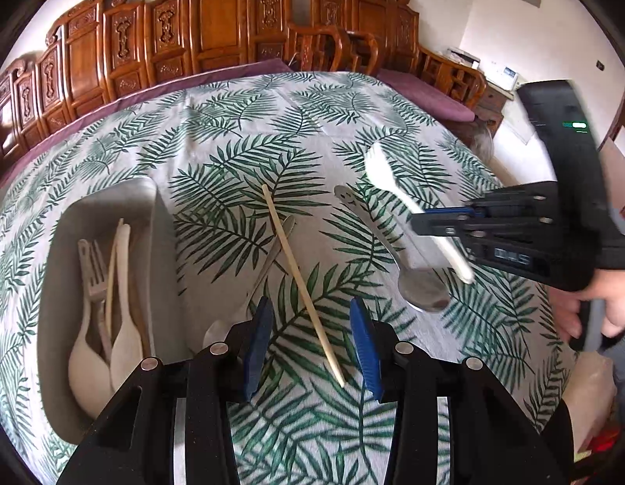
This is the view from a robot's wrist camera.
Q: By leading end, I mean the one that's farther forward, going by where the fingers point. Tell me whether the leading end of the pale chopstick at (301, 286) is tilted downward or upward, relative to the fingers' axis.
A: Up
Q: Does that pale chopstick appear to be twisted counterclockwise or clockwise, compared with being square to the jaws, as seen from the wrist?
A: CCW
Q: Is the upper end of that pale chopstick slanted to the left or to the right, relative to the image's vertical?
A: Left
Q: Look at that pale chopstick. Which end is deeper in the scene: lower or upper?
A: Upper
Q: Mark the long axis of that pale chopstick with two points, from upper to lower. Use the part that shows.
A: (262, 184) and (344, 386)
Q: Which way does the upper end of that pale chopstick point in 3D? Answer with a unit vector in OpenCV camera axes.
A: x=-0.36, y=-0.78, z=0.51
